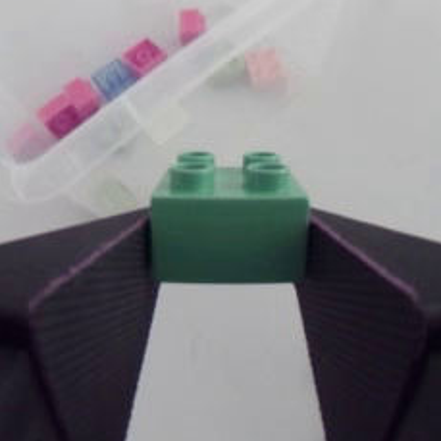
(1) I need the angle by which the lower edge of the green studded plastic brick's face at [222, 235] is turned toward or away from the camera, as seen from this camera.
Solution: Away from the camera by 24°.
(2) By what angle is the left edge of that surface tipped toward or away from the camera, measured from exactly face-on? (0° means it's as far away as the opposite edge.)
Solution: Away from the camera by 1°.
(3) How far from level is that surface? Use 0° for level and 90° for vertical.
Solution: 39°.
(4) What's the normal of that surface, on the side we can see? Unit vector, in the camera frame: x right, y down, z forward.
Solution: x=-0.02, y=0.37, z=-0.93
